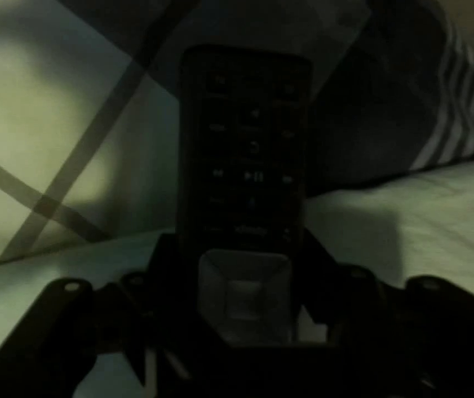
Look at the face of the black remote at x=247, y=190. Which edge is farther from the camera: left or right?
right
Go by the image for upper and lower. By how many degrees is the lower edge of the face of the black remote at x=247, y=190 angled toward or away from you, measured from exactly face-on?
toward by 5°
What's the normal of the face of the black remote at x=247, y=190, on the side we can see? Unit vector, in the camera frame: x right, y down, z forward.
[0.21, -0.06, -0.98]
